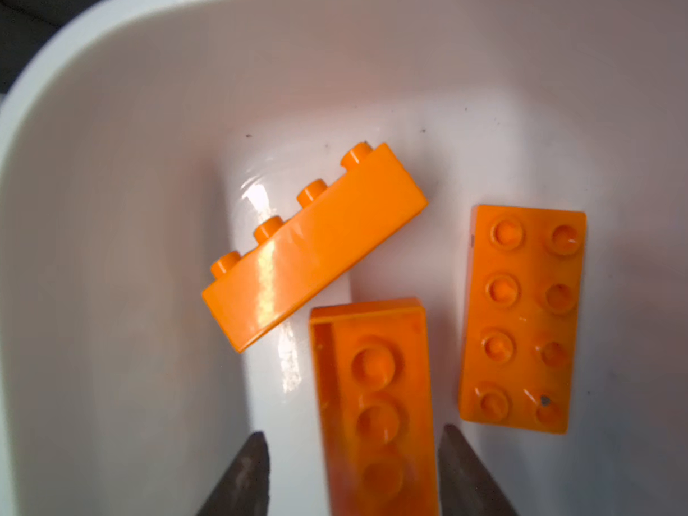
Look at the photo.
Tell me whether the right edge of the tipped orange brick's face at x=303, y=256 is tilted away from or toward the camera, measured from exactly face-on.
toward the camera
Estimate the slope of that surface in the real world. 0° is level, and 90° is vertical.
1 deg
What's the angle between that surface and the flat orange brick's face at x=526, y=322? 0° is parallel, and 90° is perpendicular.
0 deg
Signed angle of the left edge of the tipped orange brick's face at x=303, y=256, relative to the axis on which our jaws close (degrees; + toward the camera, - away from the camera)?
-9
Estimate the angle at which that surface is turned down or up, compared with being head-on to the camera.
6 deg down
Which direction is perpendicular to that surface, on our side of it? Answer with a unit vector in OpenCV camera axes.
(-0.15, 0.11, -0.98)
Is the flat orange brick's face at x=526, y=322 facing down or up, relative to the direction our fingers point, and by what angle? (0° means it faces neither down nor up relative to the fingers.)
24 deg up
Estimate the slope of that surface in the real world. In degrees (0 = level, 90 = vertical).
1 deg
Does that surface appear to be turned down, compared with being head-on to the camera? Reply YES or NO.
YES
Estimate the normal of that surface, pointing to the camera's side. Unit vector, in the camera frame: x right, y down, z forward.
(-0.14, 0.11, -0.98)
